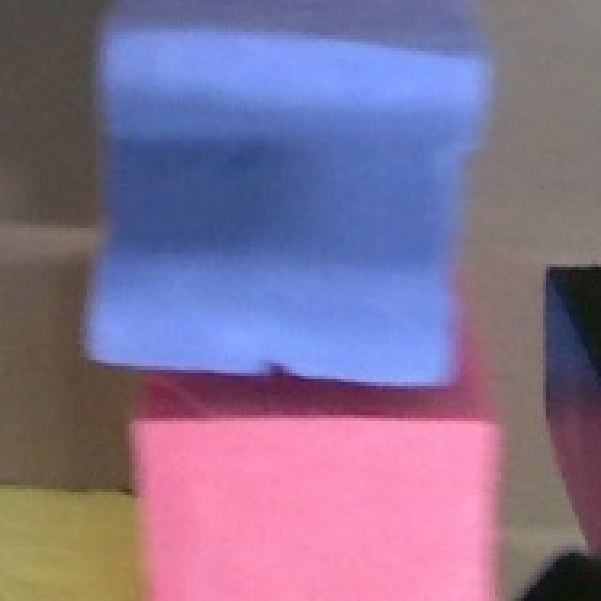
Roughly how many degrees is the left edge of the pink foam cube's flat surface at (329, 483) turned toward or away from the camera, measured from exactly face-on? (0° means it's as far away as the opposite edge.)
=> Away by 1 degree
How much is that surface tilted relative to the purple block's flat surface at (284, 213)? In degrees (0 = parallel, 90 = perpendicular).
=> 1 degree
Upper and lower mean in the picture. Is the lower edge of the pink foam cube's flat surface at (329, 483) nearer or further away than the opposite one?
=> Further away
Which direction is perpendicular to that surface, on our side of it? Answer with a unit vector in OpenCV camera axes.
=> (-0.03, 0.52, -0.85)
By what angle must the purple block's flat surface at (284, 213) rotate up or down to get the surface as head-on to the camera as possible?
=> Turn it up by 27 degrees
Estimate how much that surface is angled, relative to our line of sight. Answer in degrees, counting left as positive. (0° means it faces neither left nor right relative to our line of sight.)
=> 2
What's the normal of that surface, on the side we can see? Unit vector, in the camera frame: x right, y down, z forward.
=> (-0.02, 0.51, -0.86)
